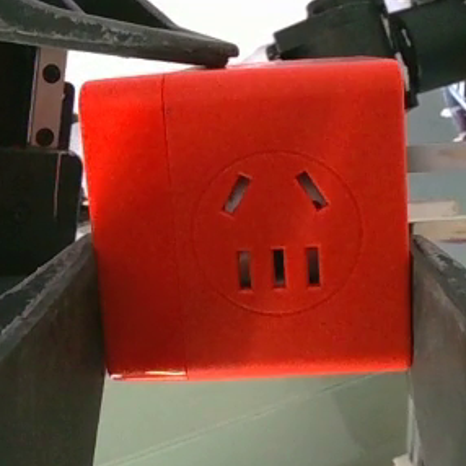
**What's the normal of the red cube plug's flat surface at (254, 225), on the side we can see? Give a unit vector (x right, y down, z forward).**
x=-0.07, y=0.21, z=-0.98

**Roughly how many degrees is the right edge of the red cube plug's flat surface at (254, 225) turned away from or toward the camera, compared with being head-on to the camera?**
Toward by 2 degrees

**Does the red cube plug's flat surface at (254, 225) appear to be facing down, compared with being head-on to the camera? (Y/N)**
Y

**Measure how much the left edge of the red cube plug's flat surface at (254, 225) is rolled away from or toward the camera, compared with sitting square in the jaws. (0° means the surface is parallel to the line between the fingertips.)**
Away by 2 degrees

